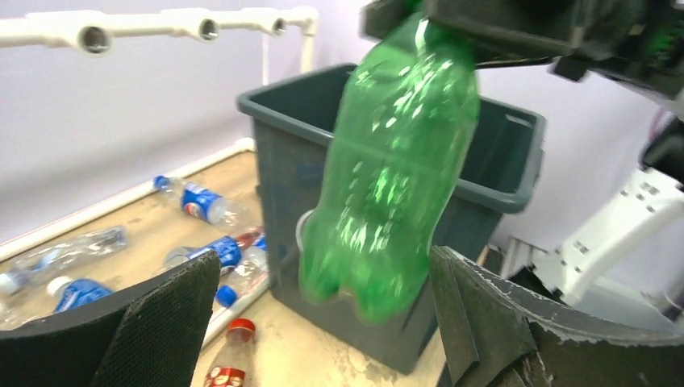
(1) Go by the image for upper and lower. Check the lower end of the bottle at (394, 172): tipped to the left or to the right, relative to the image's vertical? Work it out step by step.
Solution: Ends: lower (352, 316); upper (439, 16)
Result: Left.
